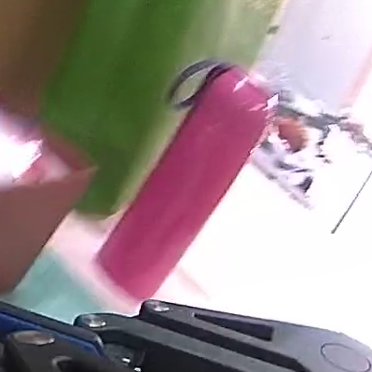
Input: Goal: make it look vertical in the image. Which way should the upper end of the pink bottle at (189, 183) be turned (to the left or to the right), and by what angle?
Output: Turn it left by 33 degrees
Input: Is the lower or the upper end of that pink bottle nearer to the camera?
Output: Upper
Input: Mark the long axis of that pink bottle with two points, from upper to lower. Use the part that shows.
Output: (253, 76) and (118, 286)
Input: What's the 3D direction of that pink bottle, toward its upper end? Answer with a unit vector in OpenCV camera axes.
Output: x=0.55, y=-0.78, z=-0.30
